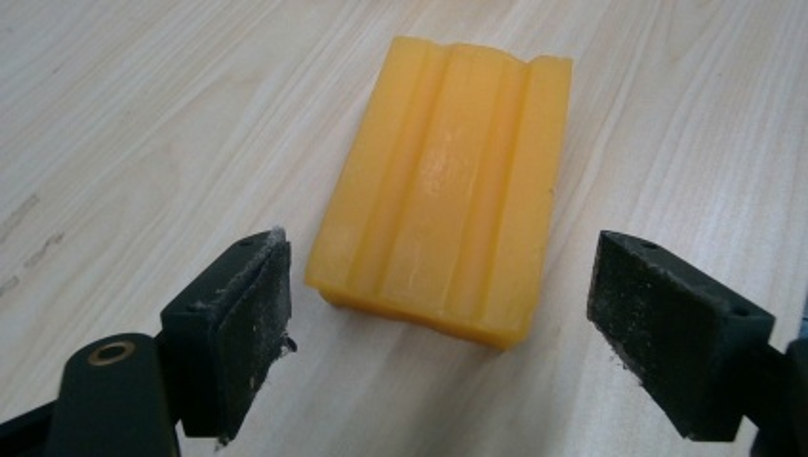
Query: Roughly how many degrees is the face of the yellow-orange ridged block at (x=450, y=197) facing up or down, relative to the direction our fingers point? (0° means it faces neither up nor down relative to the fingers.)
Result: 41° up.
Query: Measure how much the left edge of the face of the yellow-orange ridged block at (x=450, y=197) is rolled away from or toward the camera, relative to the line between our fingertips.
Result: 4° away.
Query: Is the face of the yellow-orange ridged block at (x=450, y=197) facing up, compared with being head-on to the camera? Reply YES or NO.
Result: YES
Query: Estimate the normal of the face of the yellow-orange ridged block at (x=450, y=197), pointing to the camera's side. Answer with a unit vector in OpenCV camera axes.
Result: [-0.07, -0.39, -0.92]
